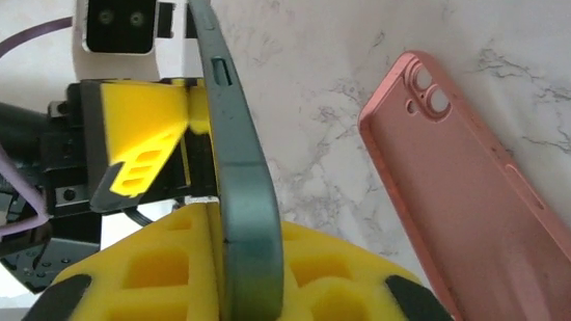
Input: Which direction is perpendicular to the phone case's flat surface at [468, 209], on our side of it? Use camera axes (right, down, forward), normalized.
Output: (-0.88, -0.04, -0.46)
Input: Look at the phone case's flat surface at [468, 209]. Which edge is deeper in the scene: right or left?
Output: left
